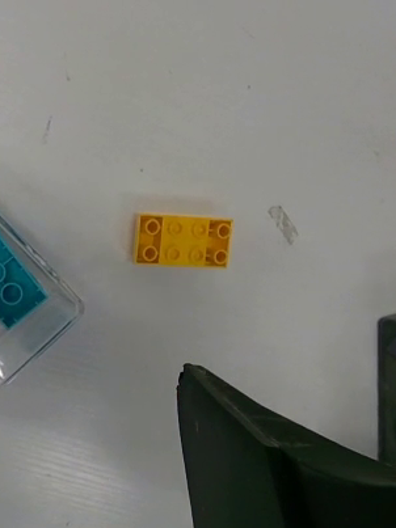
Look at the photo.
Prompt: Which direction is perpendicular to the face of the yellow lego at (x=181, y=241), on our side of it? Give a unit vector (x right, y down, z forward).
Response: x=0.45, y=0.08, z=-0.89

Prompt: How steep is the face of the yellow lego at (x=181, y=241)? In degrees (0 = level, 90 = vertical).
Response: 2°

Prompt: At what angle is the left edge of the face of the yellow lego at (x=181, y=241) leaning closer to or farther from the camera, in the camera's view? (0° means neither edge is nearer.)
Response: 25° closer to the camera

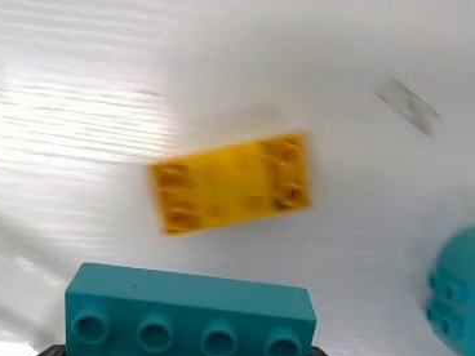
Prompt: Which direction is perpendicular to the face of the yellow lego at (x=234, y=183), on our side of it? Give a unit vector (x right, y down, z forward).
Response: x=0.10, y=0.07, z=-0.99

